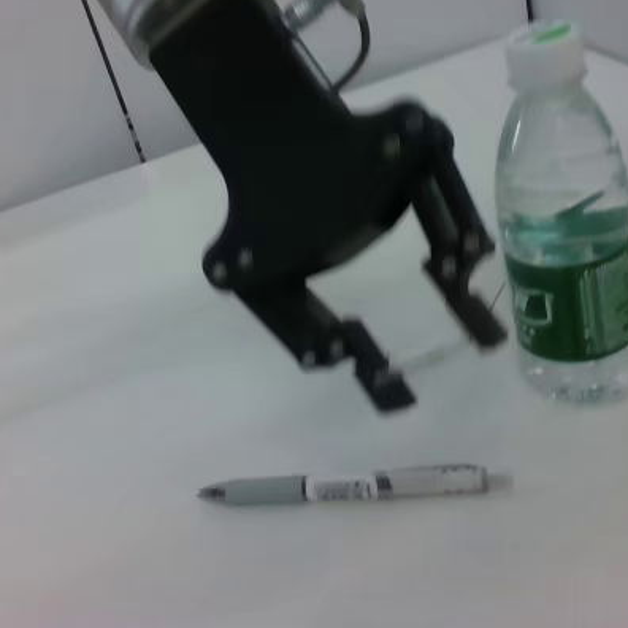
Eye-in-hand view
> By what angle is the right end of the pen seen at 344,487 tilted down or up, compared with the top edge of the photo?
up by 4°
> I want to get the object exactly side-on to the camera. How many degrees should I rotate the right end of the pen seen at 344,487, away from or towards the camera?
turn it away from the camera by 13°
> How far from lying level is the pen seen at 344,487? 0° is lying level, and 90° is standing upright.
1°
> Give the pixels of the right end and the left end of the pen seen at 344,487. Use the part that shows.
488,479 and 199,496
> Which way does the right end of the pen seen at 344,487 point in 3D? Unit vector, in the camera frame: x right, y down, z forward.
[0.97, -0.09, -0.24]
